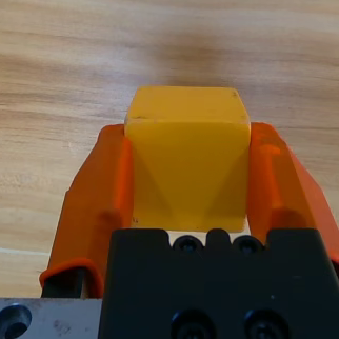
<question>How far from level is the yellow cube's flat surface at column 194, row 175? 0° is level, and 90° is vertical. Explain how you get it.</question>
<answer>Normal (right, down, forward): x=-0.05, y=0.49, z=-0.87
Up: x=-0.03, y=0.39, z=-0.92
Result: 6°</answer>
